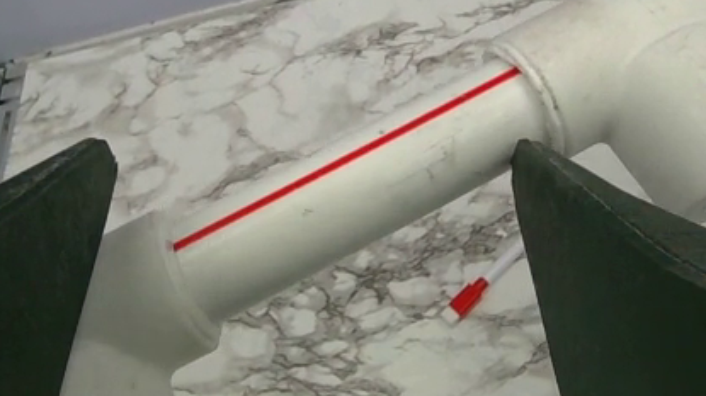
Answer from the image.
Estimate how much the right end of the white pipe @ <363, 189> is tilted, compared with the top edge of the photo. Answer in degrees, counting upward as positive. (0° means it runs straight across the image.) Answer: 30
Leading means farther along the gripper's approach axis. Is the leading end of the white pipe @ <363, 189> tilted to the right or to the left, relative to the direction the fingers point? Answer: to the right
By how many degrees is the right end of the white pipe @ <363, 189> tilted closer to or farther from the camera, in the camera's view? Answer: farther from the camera by 2 degrees
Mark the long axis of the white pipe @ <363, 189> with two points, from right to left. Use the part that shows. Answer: <531, 91> and <188, 289>
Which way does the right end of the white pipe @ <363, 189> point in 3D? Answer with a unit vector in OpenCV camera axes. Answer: (0.87, -0.50, 0.01)
